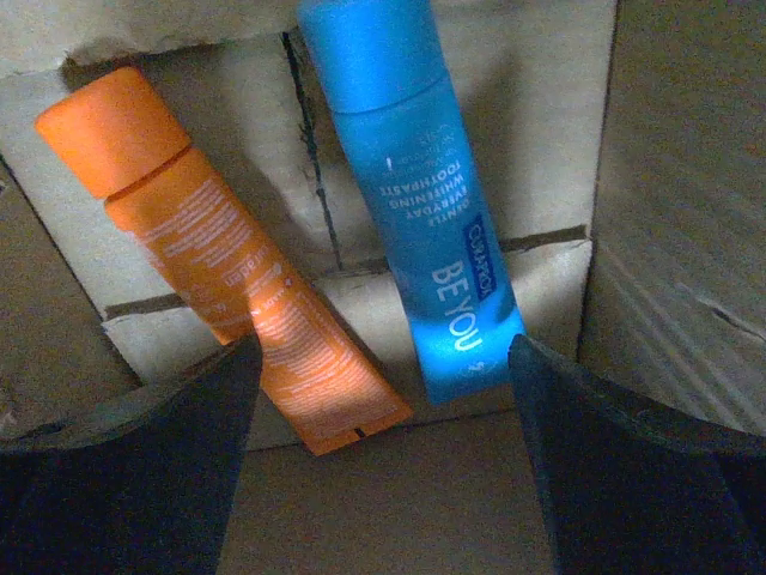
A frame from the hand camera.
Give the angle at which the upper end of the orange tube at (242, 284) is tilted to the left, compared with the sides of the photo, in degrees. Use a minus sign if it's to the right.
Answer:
40
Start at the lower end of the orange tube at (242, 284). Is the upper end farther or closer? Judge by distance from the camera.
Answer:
Closer.
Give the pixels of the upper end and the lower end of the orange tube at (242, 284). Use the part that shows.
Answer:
(81, 88) and (377, 446)
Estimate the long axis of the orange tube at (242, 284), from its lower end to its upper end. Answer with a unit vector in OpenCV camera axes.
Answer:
[-0.43, -0.71, -0.56]
